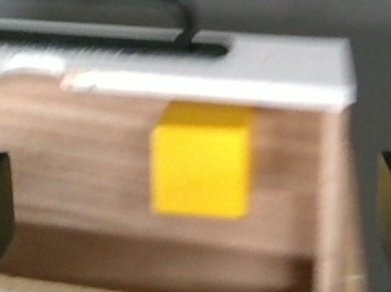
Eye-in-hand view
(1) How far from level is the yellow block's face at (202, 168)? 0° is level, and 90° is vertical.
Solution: 2°
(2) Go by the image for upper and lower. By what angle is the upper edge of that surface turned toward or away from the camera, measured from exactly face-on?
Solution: toward by 27°
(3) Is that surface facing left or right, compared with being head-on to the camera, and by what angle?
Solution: left by 11°
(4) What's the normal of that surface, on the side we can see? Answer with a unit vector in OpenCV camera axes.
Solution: (-0.18, 0.42, -0.89)
